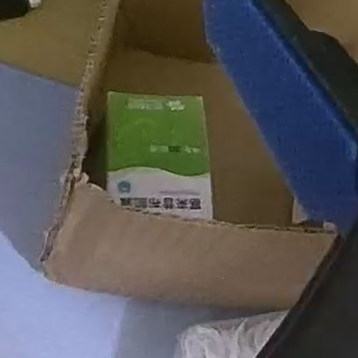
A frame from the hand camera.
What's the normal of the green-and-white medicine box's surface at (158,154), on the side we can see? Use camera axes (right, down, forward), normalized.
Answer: [0.29, -0.43, -0.86]
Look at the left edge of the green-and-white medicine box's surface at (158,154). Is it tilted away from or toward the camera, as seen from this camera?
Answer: Toward
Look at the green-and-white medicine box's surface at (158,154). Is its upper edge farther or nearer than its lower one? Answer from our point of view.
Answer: Farther
